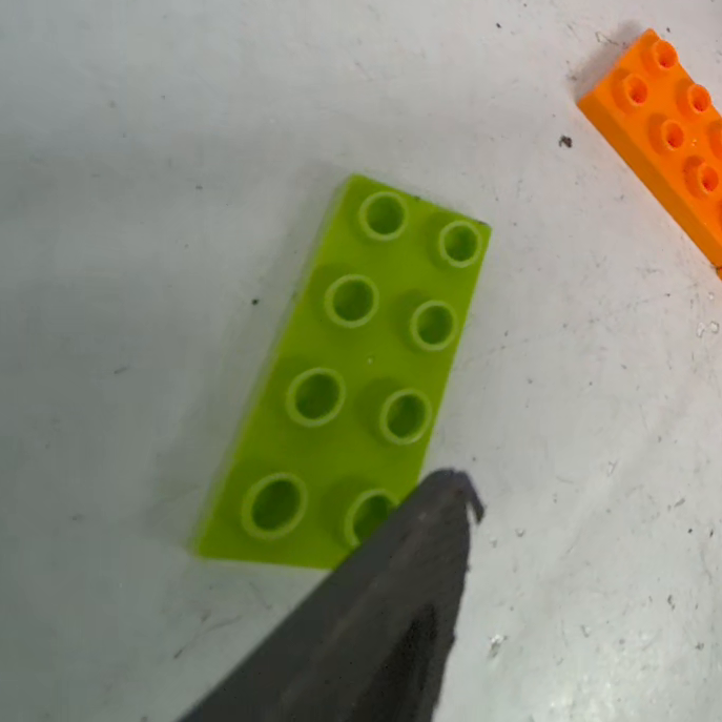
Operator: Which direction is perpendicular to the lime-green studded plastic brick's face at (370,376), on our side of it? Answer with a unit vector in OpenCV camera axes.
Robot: (0.27, -0.09, -0.96)
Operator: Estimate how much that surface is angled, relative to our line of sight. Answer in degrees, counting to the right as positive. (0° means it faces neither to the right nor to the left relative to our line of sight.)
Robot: 16
